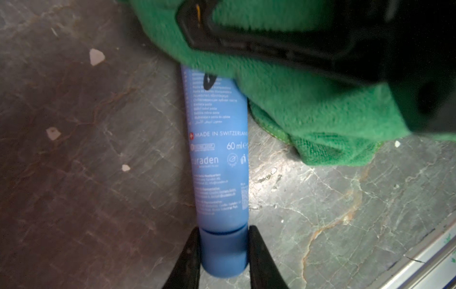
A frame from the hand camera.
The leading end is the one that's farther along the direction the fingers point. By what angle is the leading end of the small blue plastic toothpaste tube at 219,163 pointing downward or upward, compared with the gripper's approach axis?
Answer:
upward by 62°
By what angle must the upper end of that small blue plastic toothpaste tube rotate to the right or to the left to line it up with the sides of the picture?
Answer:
turn it to the right by 5°
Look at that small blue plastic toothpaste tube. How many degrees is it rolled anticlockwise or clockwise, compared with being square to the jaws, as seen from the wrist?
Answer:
anticlockwise by 5°
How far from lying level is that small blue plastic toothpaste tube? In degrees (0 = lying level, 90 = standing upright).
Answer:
5°
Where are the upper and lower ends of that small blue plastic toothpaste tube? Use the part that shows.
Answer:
211,63 and 228,277
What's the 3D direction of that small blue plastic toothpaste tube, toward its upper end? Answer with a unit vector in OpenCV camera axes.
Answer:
(-0.09, -1.00, 0.02)
